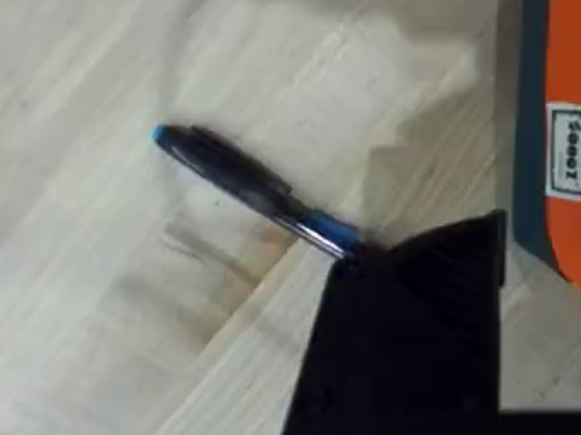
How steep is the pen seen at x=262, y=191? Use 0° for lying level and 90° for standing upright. 2°.
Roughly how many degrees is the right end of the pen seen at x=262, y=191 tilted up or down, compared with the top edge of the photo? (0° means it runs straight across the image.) Down by 34°.
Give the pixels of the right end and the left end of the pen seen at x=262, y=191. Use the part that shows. x=353, y=253 and x=161, y=122
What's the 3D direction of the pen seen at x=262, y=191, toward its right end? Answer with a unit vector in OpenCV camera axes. [0.81, 0.59, 0.02]
